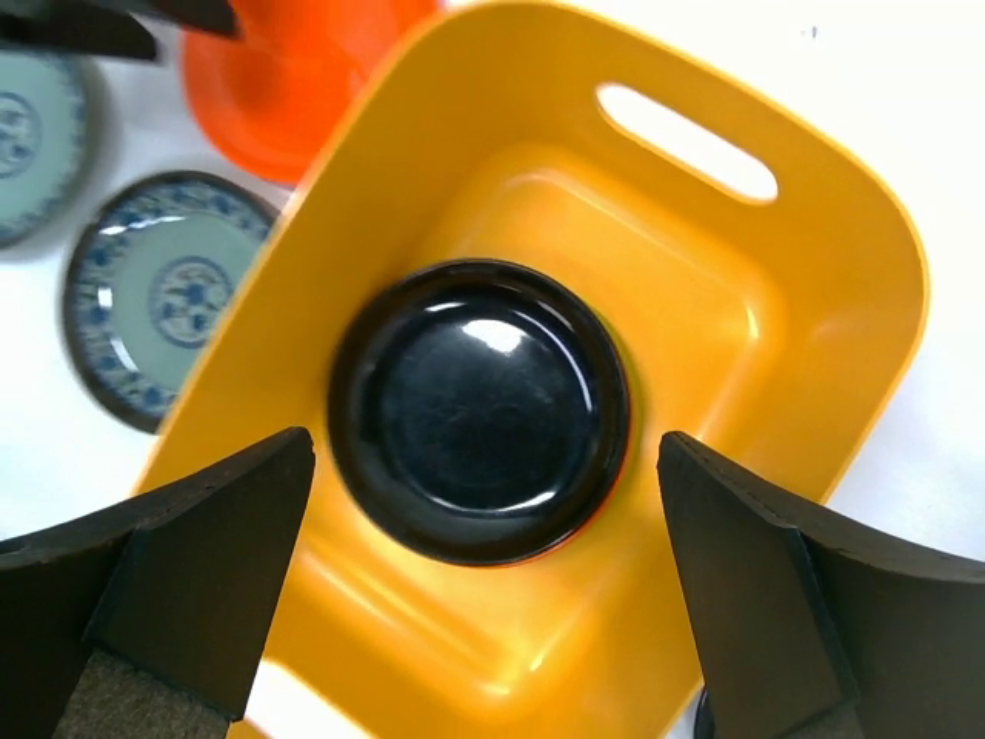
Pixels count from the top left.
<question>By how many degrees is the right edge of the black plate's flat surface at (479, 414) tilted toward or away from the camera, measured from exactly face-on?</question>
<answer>toward by 11°</answer>
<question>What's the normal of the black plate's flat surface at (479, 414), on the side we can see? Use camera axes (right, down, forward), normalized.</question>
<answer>[-0.16, 0.01, -0.99]</answer>
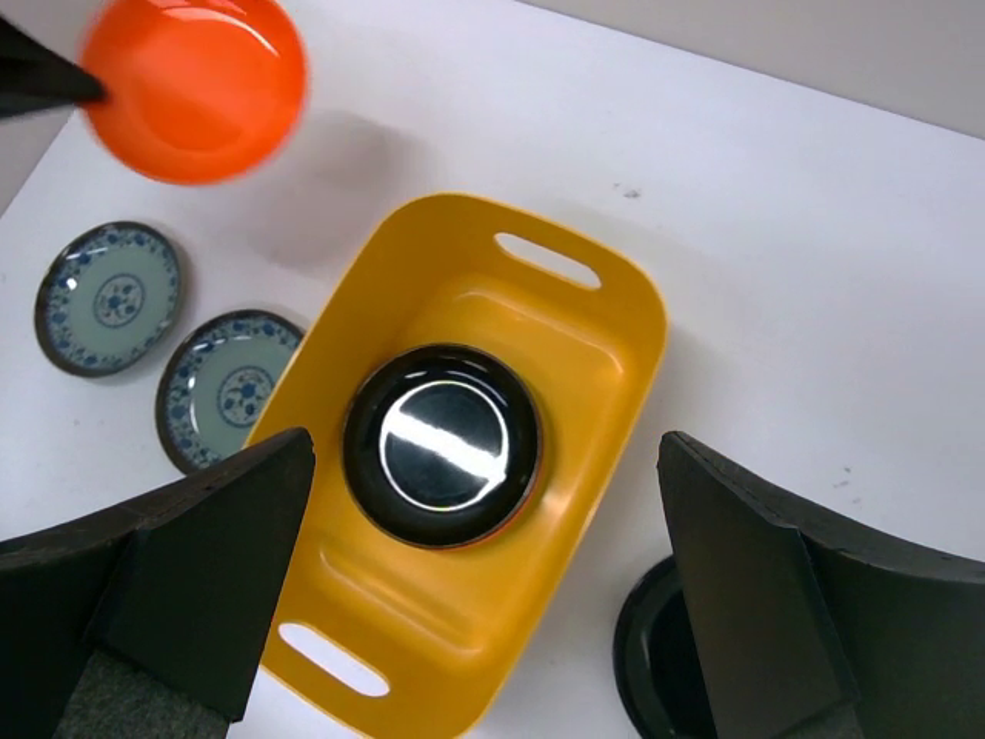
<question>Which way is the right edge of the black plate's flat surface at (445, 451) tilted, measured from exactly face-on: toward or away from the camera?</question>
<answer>toward</answer>
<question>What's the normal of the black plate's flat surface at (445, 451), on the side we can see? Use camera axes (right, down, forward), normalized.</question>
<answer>[-0.16, -0.24, -0.96]</answer>
